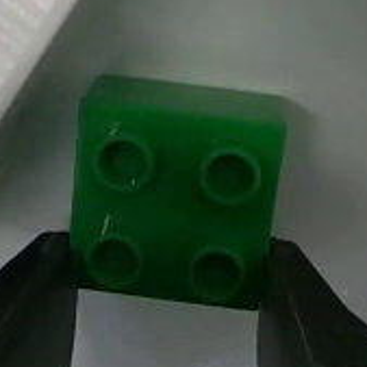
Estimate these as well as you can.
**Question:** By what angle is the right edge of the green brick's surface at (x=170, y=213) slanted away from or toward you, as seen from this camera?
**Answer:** 8 degrees toward

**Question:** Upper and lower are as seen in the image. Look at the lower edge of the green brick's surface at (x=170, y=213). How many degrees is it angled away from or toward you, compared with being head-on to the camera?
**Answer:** 19 degrees away

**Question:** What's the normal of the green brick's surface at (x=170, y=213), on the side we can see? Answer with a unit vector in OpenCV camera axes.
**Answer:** [-0.12, 0.29, -0.95]

